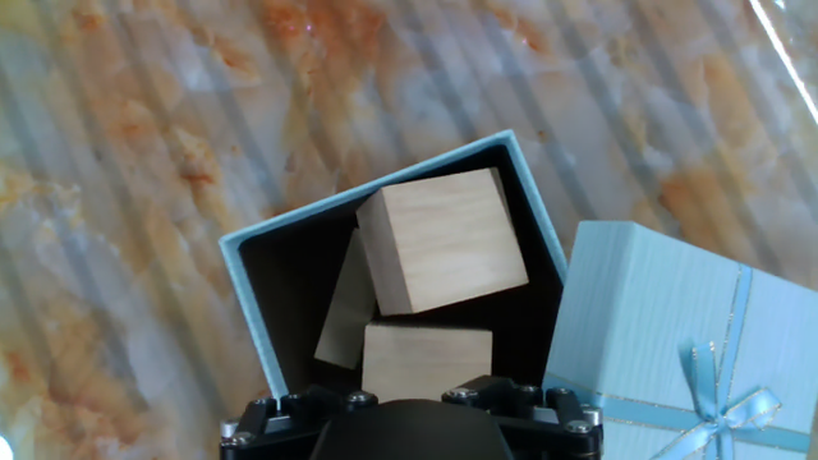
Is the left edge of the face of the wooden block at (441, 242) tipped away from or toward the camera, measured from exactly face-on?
toward
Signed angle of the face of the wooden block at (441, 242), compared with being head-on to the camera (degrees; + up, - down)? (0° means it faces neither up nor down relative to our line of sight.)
8
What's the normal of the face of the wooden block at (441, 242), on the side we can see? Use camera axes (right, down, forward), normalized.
(0.24, -0.16, -0.96)
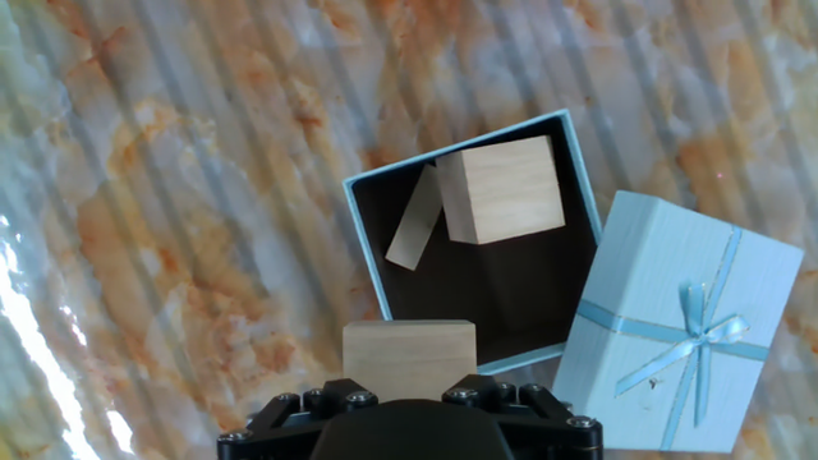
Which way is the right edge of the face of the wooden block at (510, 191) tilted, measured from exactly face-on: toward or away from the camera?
away
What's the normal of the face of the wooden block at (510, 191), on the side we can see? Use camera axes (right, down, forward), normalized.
(0.21, 0.03, -0.98)
